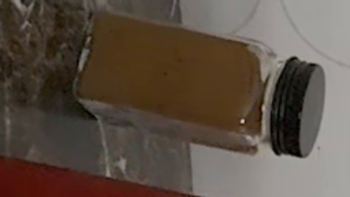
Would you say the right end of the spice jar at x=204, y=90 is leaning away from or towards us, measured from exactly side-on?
Towards

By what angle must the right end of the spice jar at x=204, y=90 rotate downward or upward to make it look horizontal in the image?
Turn it 15 deg up

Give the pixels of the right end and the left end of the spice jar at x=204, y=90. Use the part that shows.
x=320, y=121 and x=80, y=57

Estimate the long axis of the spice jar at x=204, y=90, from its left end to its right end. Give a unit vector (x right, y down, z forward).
[0.91, 0.22, -0.35]

